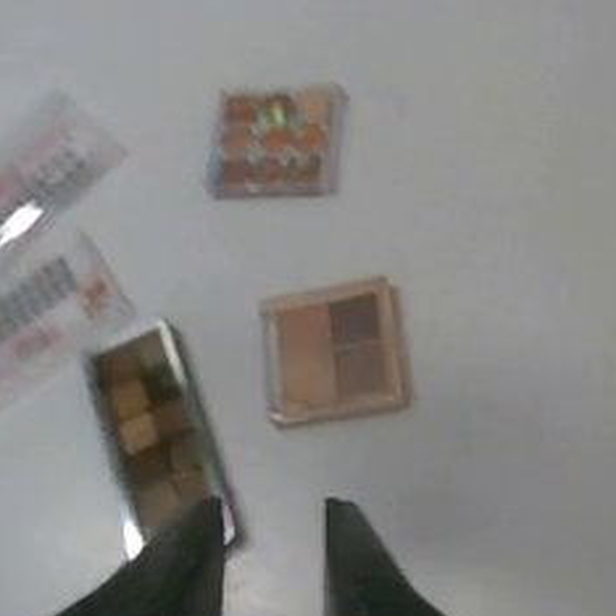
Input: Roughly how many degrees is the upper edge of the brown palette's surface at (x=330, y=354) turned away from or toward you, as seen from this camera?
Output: 23° away.
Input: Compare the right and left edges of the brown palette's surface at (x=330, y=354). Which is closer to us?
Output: Right.
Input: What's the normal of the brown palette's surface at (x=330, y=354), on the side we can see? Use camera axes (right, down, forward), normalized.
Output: x=-0.26, y=-0.42, z=-0.87
